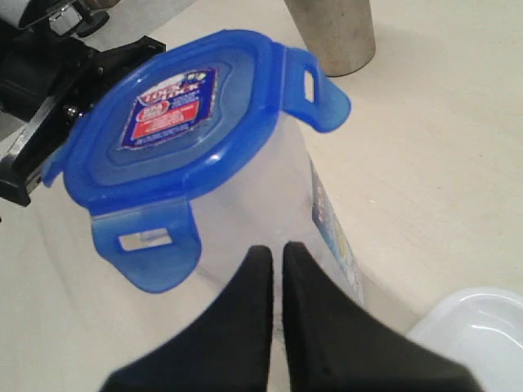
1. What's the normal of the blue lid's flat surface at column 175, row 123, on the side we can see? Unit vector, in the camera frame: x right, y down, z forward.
x=-0.39, y=-0.61, z=-0.69
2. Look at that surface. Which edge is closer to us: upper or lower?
Lower
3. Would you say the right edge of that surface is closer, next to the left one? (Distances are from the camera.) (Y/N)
Y
